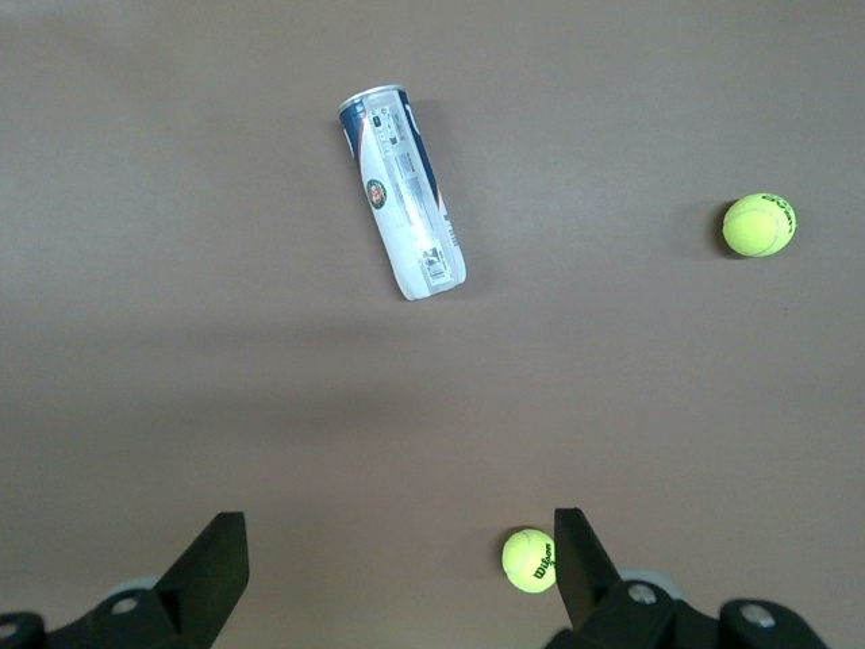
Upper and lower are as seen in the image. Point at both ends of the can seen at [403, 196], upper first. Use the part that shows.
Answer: [363, 92] and [439, 292]
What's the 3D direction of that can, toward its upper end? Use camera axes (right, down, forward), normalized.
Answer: [-0.36, -0.93, -0.12]
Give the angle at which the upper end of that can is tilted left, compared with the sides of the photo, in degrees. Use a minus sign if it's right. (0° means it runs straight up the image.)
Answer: 21
